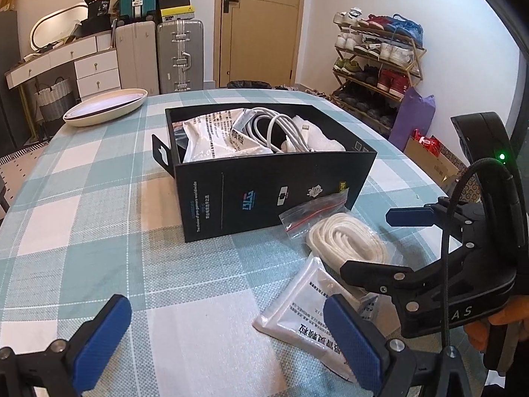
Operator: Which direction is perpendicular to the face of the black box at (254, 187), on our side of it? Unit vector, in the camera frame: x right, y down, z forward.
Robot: x=0.38, y=0.63, z=-0.68
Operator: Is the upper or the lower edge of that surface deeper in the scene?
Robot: lower
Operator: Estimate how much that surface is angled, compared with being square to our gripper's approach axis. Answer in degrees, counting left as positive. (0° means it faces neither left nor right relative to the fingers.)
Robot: -19
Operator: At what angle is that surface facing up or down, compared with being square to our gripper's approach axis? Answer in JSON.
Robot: {"direction": "down", "degrees": 33}
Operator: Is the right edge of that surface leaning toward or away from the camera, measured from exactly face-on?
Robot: away
